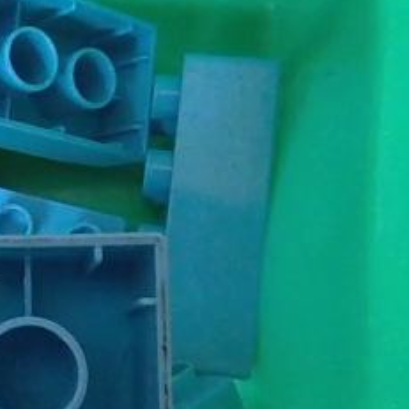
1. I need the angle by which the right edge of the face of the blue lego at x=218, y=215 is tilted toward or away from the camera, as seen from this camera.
8° away from the camera
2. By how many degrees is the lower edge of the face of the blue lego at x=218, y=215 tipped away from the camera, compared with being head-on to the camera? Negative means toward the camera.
-7
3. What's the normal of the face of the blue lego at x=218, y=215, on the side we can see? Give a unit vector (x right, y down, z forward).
x=0.12, y=-0.13, z=-0.98
